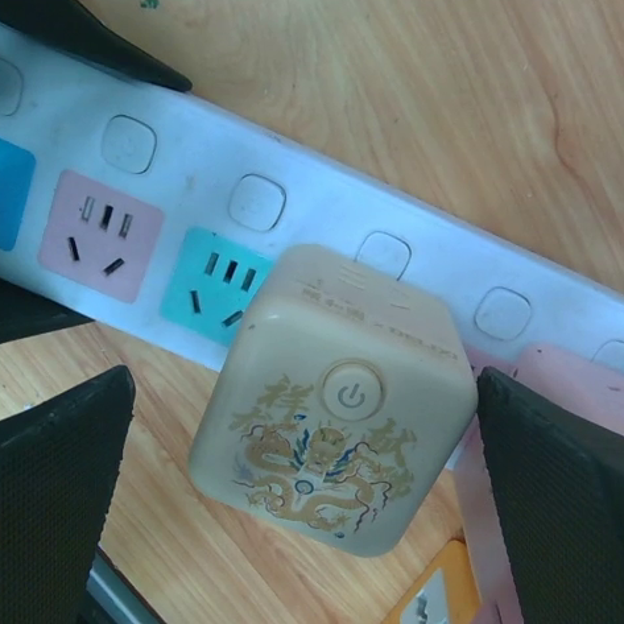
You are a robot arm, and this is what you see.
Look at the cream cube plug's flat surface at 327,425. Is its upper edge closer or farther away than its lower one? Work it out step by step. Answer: Normal (right, down, forward): [-0.06, 0.33, -0.94]
Result: Closer.
